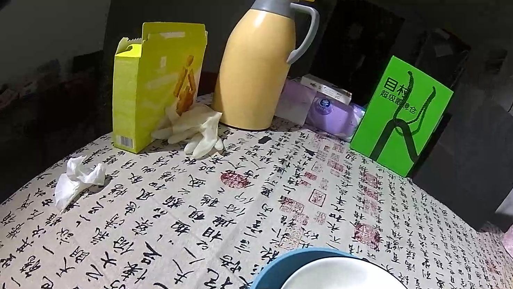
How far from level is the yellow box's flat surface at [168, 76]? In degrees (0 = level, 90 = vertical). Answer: 86 degrees
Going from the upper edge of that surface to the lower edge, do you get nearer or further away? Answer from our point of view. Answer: further away
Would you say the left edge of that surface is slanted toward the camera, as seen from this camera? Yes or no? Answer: yes
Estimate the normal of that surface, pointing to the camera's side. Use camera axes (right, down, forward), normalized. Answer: (0.95, 0.27, -0.15)
